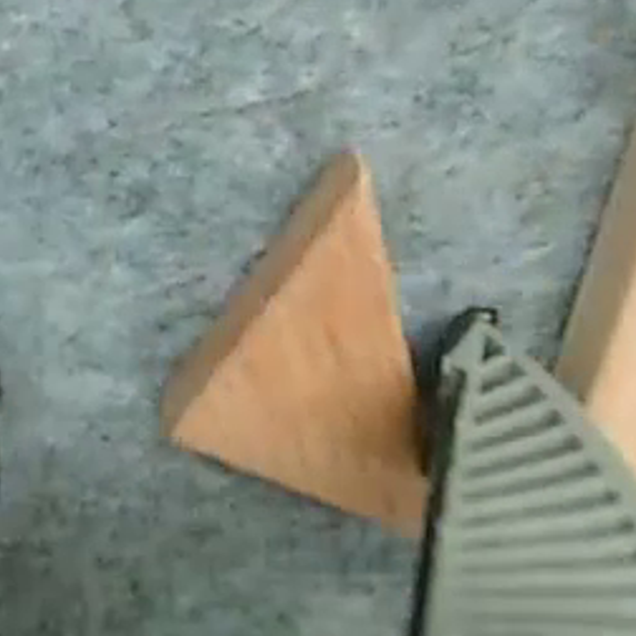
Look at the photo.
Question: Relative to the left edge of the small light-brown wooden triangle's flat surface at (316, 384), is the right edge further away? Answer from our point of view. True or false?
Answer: true

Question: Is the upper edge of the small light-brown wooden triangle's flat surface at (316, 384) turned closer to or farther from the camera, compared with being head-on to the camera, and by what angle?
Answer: 38° closer to the camera

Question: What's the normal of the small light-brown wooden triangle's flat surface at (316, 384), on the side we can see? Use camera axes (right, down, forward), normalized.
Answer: (0.18, 0.56, -0.81)

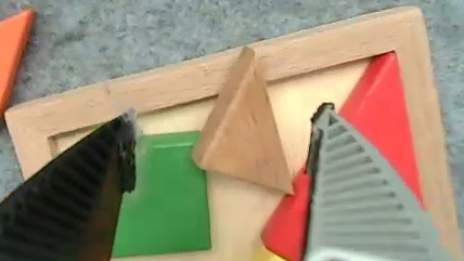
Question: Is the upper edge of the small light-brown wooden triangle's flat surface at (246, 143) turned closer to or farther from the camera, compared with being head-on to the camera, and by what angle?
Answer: 20° closer to the camera

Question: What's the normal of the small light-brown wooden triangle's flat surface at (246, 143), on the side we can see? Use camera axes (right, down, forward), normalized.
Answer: (0.40, 0.29, -0.87)

